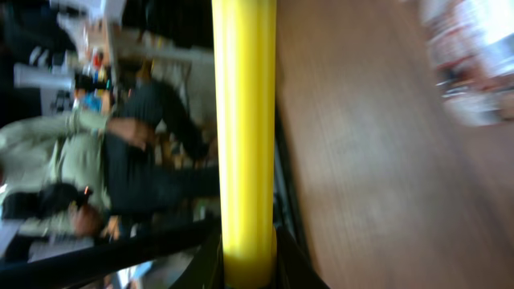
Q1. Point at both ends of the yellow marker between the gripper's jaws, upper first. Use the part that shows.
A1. (243,0) and (248,288)

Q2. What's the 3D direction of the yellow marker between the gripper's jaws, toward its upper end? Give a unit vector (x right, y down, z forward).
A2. [-0.01, -0.98, -0.21]

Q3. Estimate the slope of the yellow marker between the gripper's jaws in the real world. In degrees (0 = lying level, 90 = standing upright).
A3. 6 deg

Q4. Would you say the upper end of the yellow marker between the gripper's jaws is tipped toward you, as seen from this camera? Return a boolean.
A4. true

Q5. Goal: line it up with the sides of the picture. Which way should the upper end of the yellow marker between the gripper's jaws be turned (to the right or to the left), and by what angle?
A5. turn it 1 deg right

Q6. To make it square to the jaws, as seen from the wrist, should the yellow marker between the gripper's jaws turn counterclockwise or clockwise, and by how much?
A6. turn it 1 deg CW

